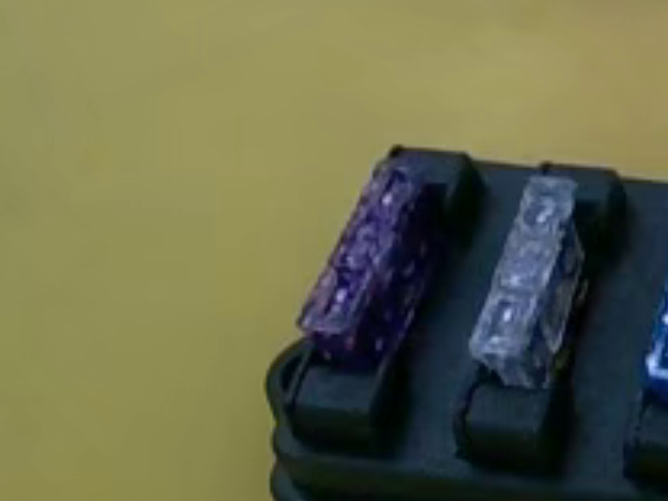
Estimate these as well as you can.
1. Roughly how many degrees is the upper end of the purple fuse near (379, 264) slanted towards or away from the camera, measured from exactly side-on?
27° away.
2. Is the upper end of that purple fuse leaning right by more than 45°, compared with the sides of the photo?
No.
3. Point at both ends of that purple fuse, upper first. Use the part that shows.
(421, 167) and (336, 366)
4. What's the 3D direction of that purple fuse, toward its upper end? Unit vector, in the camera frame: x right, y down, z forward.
[0.34, -0.83, 0.45]
